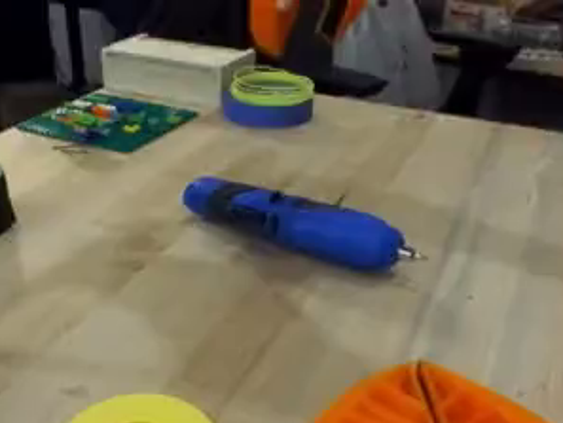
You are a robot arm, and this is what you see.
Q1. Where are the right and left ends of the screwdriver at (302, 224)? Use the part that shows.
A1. (421, 257) and (184, 190)

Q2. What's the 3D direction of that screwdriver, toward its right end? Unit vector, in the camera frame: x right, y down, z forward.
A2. [0.85, 0.23, -0.47]

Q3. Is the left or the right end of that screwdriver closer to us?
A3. right

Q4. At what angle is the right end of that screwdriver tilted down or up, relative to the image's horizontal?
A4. 16° down

